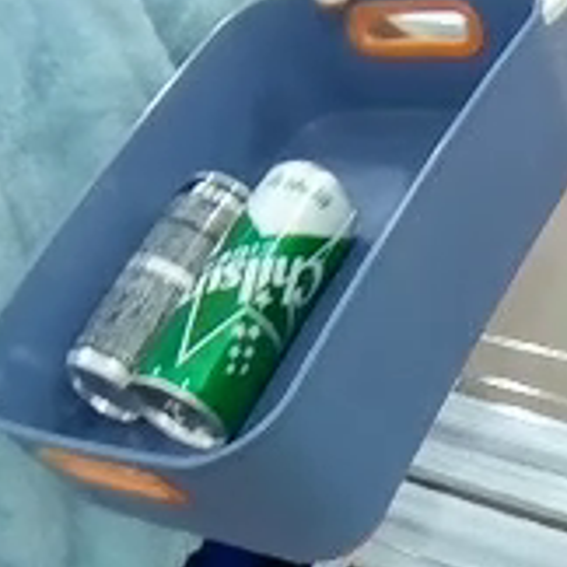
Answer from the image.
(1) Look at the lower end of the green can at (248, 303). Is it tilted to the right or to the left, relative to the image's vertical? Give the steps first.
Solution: Ends: lower (171, 436); upper (330, 173)
Result: left
